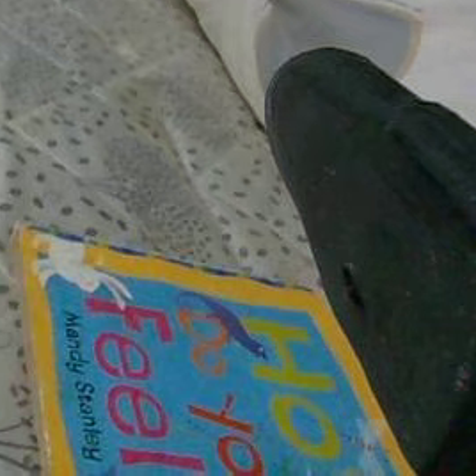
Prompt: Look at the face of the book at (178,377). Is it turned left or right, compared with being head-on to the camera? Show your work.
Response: Normal (right, down, forward): (0.48, -0.71, -0.51)
Result: Right

